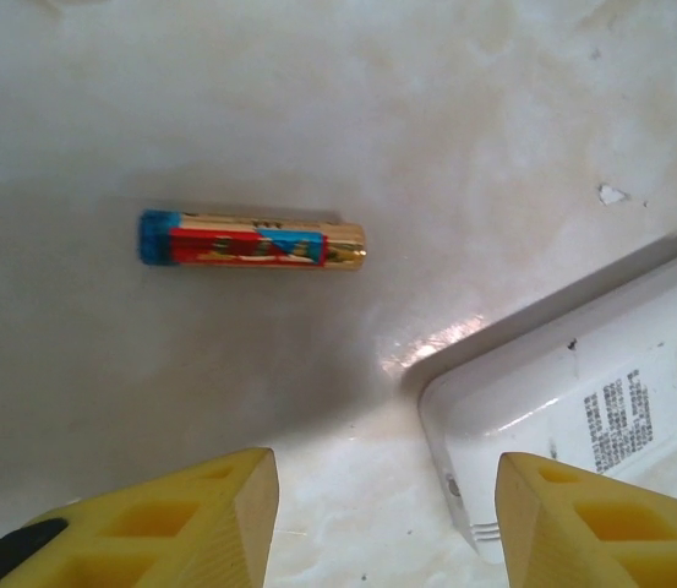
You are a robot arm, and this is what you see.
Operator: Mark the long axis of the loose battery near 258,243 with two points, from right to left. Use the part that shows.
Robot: 366,249 and 137,236
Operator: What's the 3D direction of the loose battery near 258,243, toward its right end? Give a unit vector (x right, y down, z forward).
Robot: (0.95, 0.02, 0.30)
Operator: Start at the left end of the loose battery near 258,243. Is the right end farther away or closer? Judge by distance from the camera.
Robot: Farther away.
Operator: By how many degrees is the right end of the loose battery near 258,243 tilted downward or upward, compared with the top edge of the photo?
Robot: 3° downward.
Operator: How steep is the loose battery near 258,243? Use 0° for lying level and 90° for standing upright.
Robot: 0°.
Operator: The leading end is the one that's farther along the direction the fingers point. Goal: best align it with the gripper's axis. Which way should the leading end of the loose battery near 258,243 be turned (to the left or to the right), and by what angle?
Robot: Turn it 69° to the left.
